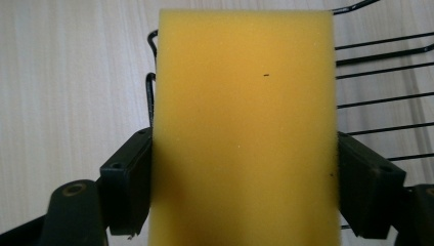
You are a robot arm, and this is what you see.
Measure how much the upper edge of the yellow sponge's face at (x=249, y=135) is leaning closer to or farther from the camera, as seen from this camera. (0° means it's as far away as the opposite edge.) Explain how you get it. Normal (right, down, forward): (0.00, -0.08, -1.00)
Result: farther from the camera by 1 deg
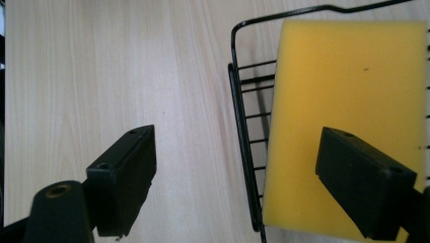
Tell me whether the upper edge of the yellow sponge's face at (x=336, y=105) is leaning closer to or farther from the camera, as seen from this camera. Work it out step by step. Normal (right, down, forward): (-0.16, -0.09, -0.98)
Result: farther from the camera
